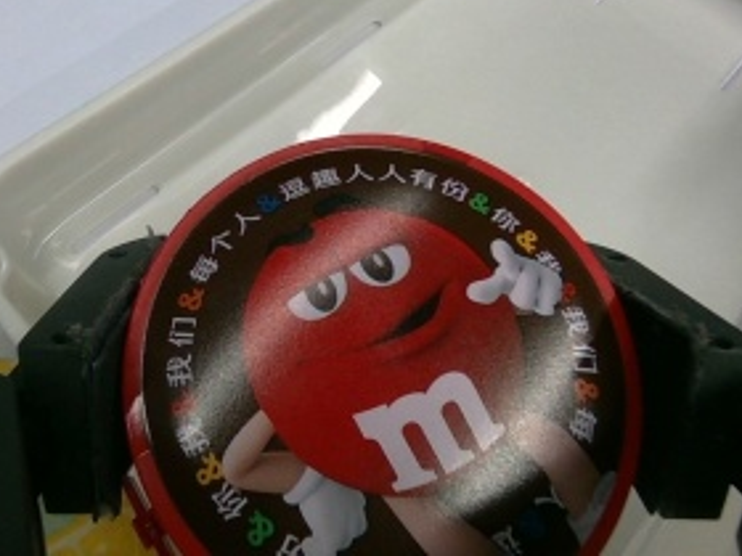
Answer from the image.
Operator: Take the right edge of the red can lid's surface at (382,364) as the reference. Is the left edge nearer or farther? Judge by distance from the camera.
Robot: Nearer
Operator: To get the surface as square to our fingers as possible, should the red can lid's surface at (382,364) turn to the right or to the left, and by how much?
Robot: Turn it 5° left
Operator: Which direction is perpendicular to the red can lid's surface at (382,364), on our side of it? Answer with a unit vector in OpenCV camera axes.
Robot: x=0.17, y=-0.25, z=-0.95
